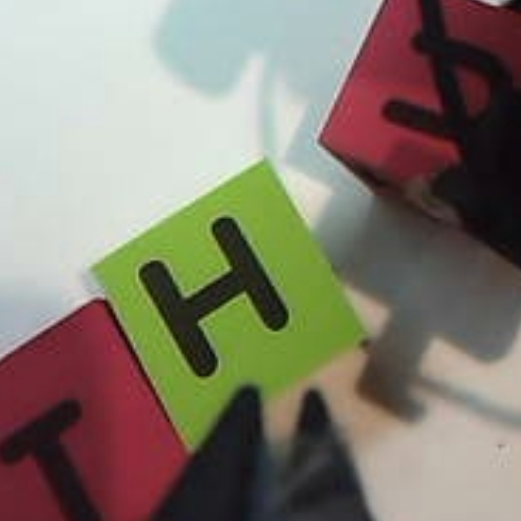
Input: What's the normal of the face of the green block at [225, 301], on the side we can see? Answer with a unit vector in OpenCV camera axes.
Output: [-0.06, -0.08, -1.00]
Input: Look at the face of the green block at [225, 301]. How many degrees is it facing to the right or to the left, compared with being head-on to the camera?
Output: to the left by 5 degrees
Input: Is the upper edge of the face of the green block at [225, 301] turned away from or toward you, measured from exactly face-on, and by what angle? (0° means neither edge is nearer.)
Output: away from me by 3 degrees
